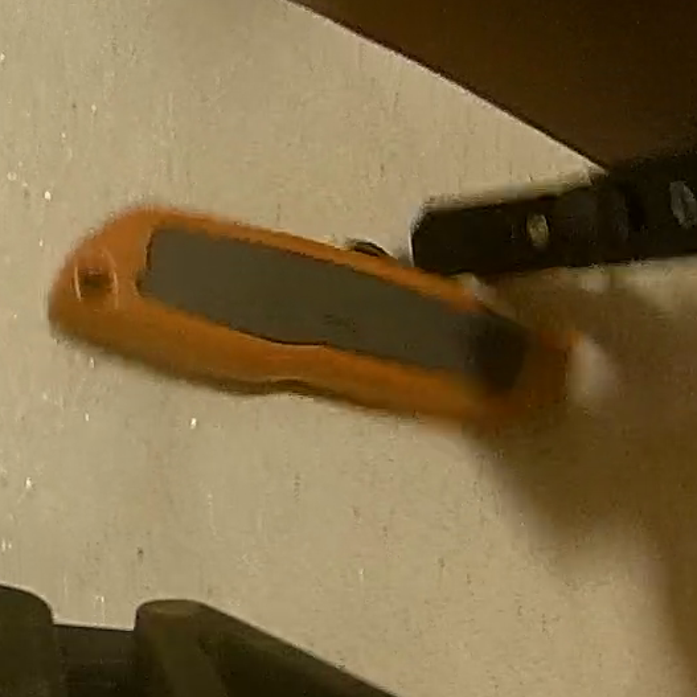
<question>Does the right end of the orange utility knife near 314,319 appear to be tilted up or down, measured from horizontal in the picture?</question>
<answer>down</answer>
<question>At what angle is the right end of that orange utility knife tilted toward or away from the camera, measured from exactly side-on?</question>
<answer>away from the camera by 27 degrees</answer>
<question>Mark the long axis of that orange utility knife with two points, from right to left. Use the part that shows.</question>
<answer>564,381 and 57,263</answer>
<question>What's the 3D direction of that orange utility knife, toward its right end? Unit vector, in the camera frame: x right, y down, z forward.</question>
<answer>(0.87, 0.19, 0.46)</answer>
